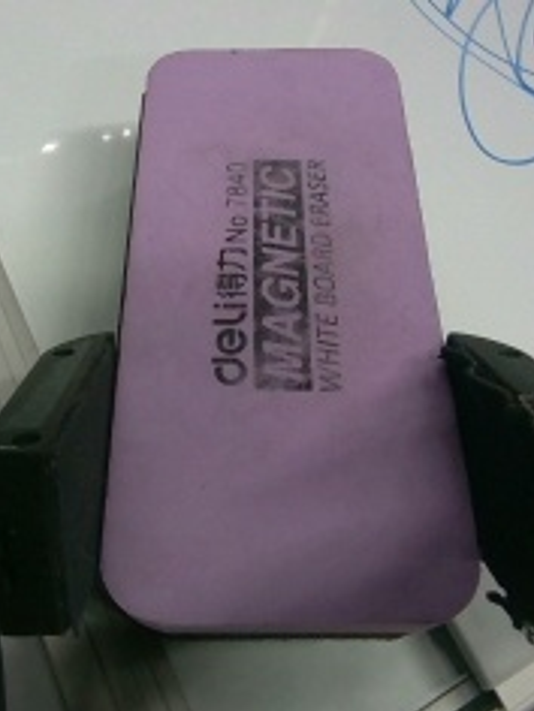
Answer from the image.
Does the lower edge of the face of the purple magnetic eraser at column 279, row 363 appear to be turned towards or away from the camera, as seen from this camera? Towards
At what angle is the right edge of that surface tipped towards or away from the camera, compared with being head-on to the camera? Away by 6°
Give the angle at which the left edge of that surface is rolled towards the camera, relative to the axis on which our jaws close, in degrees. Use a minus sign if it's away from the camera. 1
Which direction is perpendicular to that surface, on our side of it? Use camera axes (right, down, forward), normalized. x=0.08, y=-0.41, z=-0.91
